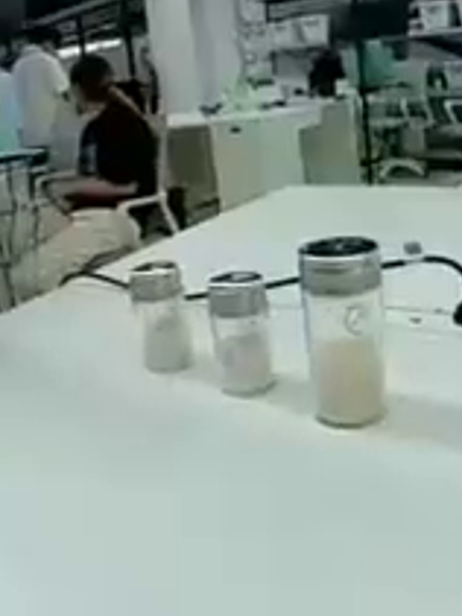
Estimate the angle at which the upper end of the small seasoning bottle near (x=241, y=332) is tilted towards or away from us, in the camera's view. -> 21 degrees towards us
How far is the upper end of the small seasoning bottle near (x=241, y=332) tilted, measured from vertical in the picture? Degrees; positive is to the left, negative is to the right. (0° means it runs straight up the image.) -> 8
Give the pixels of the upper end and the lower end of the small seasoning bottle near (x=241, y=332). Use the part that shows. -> (x=233, y=271) and (x=250, y=394)
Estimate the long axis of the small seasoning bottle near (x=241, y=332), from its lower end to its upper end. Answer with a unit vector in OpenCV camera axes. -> (-0.13, -0.94, -0.32)
